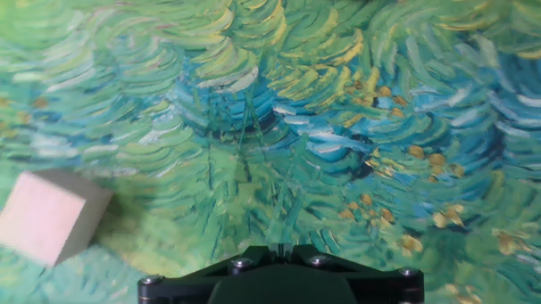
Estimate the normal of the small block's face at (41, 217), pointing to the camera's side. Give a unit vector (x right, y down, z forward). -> [0.02, -0.05, -1.00]
